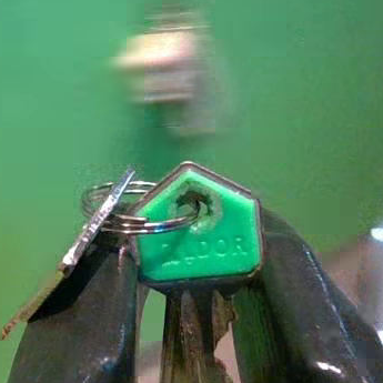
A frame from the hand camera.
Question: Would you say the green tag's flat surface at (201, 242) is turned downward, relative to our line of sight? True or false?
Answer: True

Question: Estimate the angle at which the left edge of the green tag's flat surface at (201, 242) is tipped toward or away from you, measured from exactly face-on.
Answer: 0°

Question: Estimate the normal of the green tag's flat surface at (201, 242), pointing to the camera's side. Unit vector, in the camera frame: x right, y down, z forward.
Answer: [-0.02, 0.07, -1.00]

